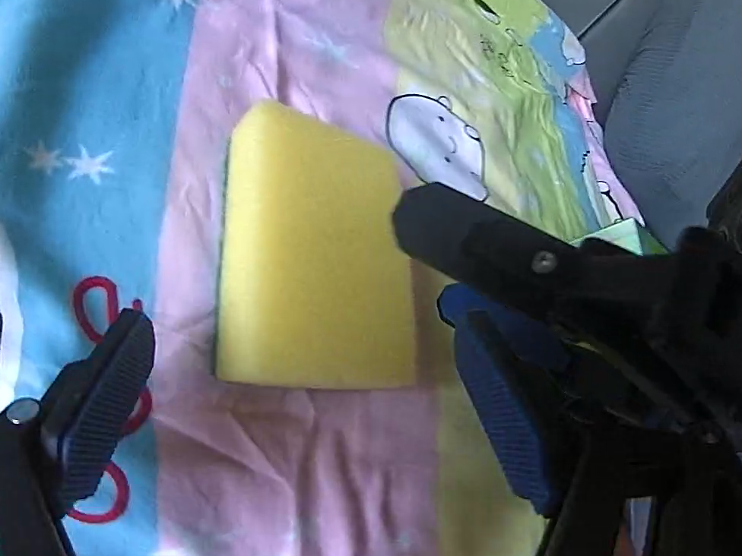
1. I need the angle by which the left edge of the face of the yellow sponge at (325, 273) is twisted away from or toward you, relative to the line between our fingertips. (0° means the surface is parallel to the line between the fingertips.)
Toward me by 34 degrees.
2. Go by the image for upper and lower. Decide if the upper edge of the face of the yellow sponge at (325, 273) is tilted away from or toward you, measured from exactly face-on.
Away from me.
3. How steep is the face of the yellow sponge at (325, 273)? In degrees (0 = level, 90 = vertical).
1 degree.
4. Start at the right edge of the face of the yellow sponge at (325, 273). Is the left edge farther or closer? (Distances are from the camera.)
Closer.
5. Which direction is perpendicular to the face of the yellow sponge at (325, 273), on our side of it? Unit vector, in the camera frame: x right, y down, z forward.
(0.66, -0.23, -0.71)
